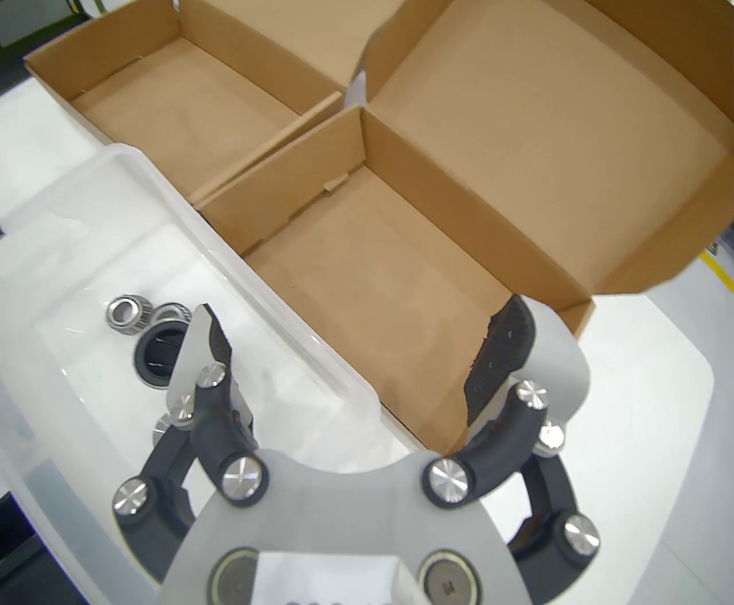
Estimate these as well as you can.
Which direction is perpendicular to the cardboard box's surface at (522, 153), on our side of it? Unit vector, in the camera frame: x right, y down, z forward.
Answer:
[-0.27, 0.18, -0.95]
